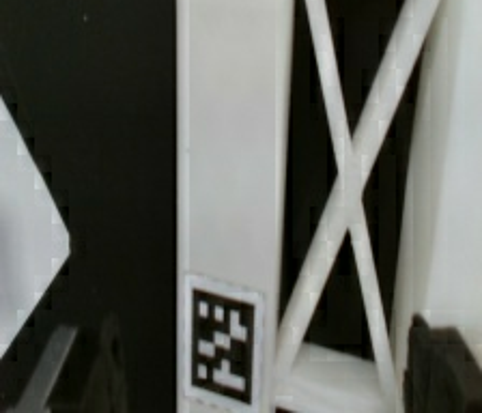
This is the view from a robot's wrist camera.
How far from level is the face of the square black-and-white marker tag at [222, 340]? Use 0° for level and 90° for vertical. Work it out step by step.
Normal (right, down, forward): x=-0.22, y=0.35, z=-0.91
Up: x=-0.21, y=0.35, z=-0.91
Result: 1 degree.
